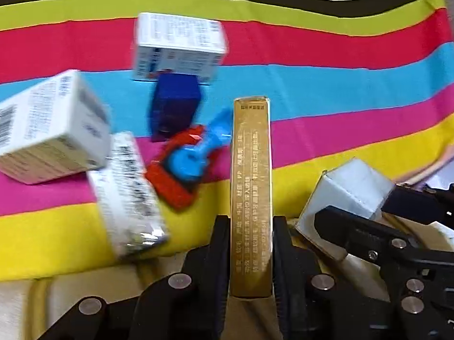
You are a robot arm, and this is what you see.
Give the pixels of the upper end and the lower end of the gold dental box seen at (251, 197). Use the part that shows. (250, 96) and (251, 298)
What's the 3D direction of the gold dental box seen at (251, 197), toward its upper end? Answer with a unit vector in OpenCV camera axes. x=0.02, y=-0.96, z=0.27
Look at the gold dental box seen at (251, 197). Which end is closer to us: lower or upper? the lower end
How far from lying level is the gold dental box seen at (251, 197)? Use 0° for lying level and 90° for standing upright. 9 deg
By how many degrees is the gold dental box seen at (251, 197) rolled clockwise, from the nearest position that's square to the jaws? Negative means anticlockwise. 0
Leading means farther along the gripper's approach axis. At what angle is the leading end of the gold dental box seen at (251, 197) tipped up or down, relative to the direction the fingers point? 54 deg up
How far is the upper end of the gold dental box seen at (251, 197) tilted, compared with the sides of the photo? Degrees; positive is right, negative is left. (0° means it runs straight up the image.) 0
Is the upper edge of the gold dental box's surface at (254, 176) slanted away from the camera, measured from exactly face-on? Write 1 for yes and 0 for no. 1
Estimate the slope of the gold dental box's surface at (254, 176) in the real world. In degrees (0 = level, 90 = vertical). 26 deg
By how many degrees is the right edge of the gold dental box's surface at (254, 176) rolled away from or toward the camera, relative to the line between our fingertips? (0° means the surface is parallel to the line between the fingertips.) 2 deg toward the camera
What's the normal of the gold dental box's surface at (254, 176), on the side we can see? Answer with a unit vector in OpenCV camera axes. x=-0.09, y=-0.29, z=-0.95
